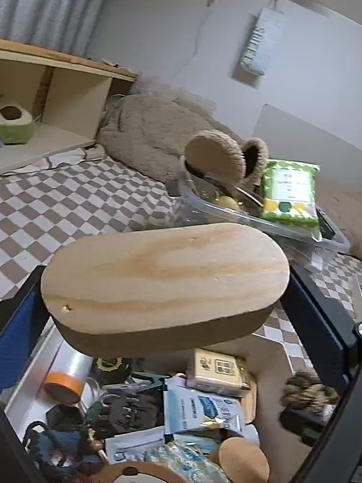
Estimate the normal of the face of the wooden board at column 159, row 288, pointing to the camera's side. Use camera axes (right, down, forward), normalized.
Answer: [0.07, -0.65, -0.76]
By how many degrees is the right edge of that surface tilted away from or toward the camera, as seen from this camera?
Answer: 1° away
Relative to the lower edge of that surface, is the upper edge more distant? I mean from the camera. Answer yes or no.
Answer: yes
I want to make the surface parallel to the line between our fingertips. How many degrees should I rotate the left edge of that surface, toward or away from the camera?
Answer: turn it 1° away from the camera
